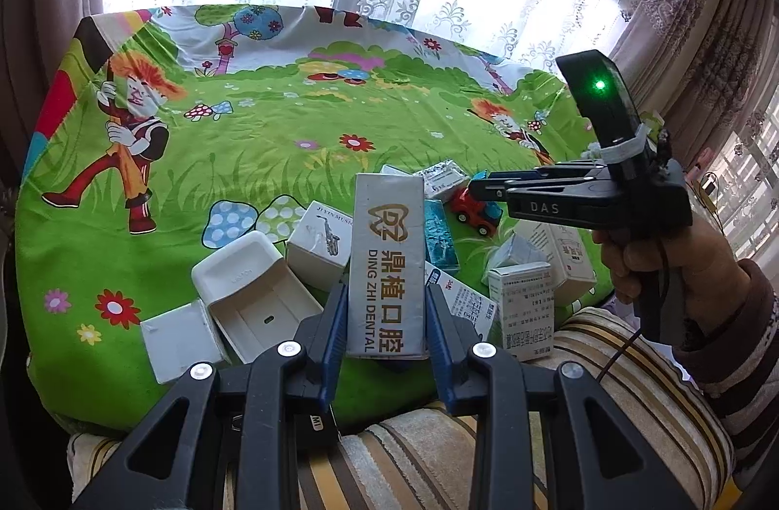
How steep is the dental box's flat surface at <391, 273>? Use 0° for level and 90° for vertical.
26 degrees.
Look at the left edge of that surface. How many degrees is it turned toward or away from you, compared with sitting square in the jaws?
0 degrees.
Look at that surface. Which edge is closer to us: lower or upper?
The lower edge.
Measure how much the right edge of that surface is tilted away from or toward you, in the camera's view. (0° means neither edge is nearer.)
Away from me by 2 degrees.
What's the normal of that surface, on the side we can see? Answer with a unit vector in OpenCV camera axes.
(0.03, -0.23, -0.97)
